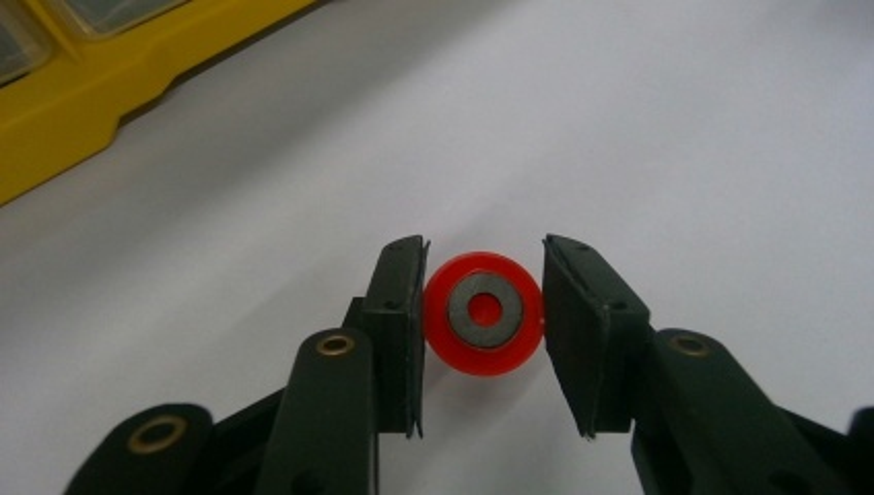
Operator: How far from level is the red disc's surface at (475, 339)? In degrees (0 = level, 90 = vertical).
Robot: 24°.
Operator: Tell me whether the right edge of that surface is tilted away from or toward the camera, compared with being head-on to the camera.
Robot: Toward.
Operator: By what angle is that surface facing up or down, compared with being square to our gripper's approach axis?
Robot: 27° up.
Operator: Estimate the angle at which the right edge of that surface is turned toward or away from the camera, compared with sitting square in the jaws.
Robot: 14° toward.
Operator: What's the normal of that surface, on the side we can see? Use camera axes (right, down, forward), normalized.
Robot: [-0.24, -0.17, -0.96]
